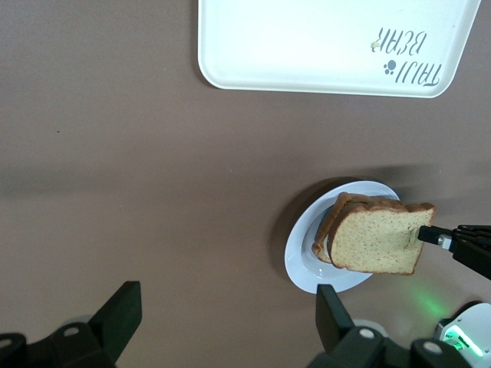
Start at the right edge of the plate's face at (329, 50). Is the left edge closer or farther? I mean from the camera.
Closer.
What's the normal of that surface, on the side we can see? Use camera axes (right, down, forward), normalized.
(0.28, 0.39, -0.88)
